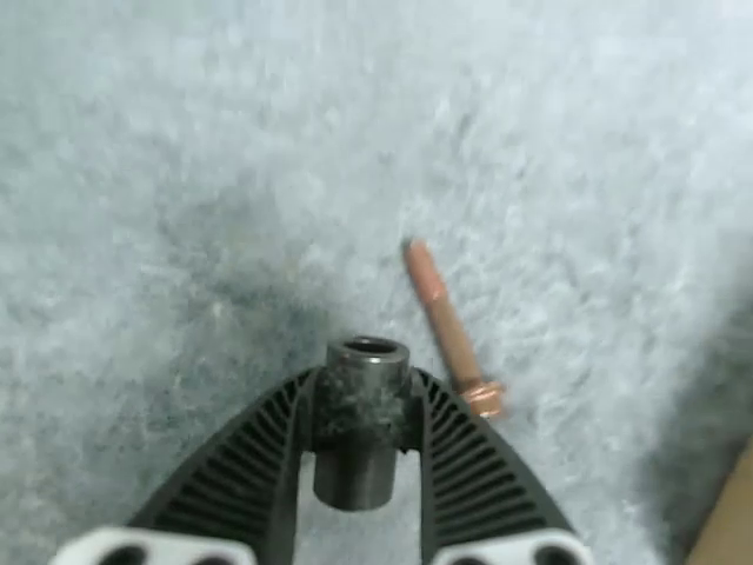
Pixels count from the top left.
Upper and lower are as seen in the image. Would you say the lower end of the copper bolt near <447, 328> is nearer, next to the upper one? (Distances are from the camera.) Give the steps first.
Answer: Ends: lower <487, 419>; upper <410, 241>
Axis, upper to lower (right, down, forward): [0.31, 0.82, -0.48]
Result: yes
